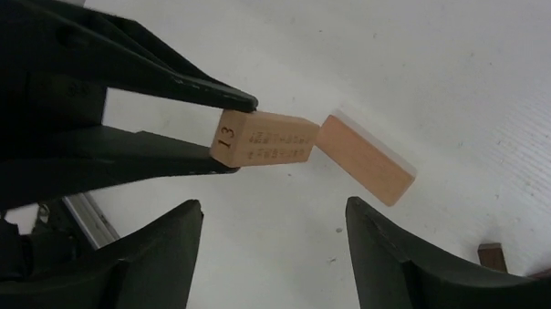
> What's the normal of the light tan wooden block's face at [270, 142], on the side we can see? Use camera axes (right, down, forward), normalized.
(0.73, 0.37, -0.57)
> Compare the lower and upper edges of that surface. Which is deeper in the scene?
lower
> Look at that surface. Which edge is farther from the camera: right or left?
right
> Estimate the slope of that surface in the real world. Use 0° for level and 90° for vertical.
87 degrees
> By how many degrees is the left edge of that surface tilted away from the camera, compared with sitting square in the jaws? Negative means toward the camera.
-49
